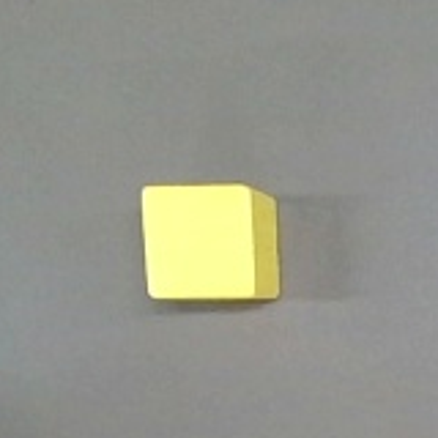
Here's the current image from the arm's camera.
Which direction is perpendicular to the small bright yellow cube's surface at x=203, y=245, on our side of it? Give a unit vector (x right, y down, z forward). x=-0.26, y=-0.01, z=-0.97
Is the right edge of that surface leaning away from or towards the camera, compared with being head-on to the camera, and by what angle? Towards by 16°.
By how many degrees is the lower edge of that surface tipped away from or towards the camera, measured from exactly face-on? Away by 1°.
